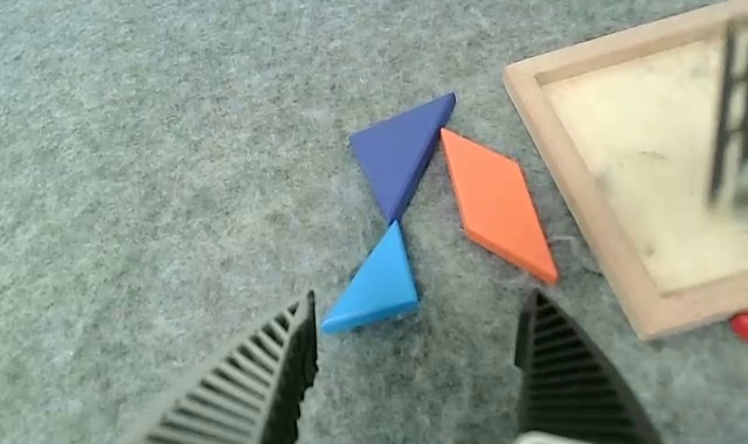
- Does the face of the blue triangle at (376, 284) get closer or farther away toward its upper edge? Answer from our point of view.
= Farther away.
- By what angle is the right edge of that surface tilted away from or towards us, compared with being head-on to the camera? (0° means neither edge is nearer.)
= 14 degrees towards.
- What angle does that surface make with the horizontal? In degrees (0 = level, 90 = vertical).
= 5 degrees.
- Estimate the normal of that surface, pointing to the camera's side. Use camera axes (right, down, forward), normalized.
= x=-0.23, y=-0.52, z=-0.82
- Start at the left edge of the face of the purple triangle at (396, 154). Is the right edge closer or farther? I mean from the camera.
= Closer.
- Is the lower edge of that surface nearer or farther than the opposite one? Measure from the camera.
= Nearer.
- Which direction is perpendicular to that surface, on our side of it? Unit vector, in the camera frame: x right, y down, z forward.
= x=-0.18, y=-0.48, z=-0.86
